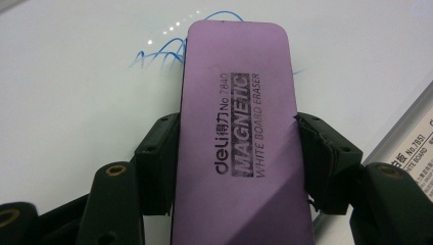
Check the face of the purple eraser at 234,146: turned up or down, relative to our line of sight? Up
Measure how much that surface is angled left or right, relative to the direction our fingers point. 2° right
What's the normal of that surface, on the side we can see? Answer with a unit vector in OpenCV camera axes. x=0.03, y=-0.36, z=-0.93
